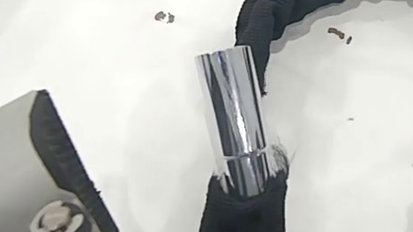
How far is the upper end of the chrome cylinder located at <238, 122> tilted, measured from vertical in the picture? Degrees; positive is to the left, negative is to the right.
10

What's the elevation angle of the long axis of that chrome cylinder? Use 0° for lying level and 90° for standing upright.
25 degrees

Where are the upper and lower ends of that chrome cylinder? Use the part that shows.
<225, 48> and <252, 196>

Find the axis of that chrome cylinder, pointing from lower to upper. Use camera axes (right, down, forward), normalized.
[-0.18, -0.98, 0.01]

